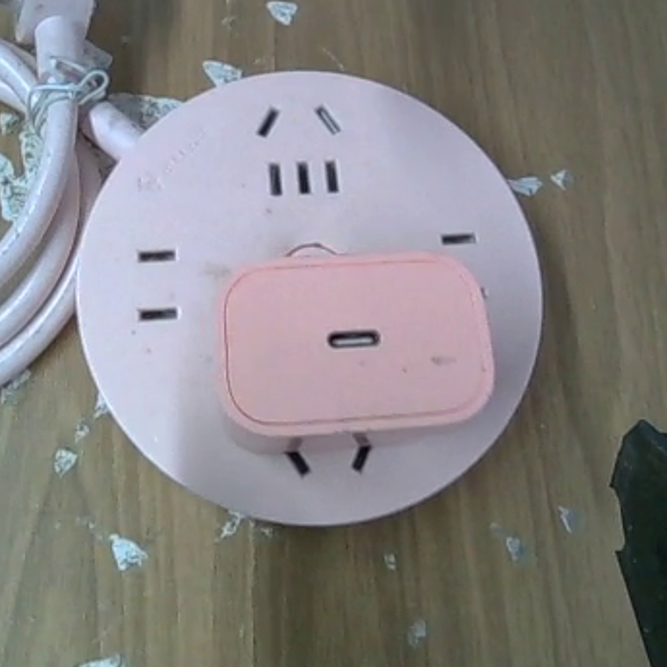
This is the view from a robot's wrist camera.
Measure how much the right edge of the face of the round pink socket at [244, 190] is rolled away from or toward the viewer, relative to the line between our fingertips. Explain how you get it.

Normal (right, down, forward): (0.13, -0.20, -0.97)
Line between the fingertips: (1.00, -0.01, 0.06)
Result: 4 degrees away

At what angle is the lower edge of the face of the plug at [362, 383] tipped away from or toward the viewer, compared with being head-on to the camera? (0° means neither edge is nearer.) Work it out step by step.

Normal (right, down, forward): (0.13, -0.20, -0.97)
Result: 8 degrees toward

